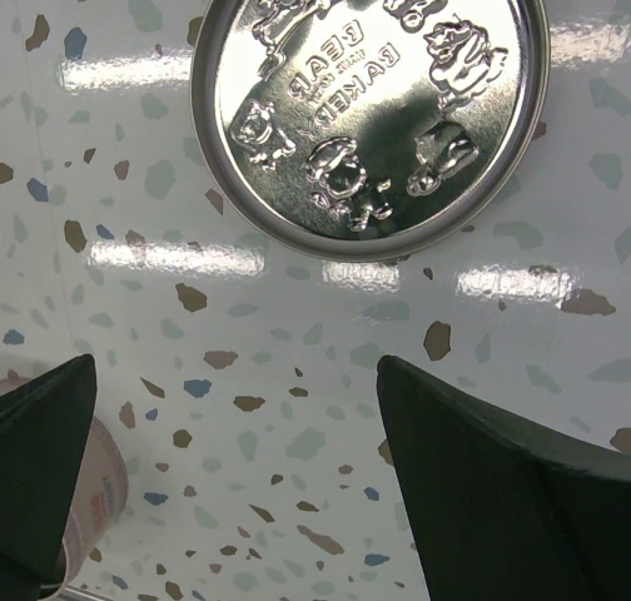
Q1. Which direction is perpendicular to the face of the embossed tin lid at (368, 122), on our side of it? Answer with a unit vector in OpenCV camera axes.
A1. (-0.19, 0.34, -0.92)

